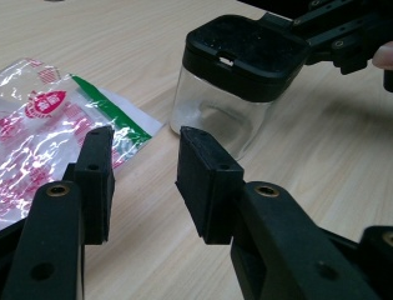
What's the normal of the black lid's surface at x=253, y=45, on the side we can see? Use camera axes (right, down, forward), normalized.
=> [0.24, -0.64, -0.73]
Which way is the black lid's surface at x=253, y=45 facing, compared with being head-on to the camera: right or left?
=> Right.
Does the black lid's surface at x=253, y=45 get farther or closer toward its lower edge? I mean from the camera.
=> Closer.
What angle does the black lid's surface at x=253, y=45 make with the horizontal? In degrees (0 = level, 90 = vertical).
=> 2 degrees.
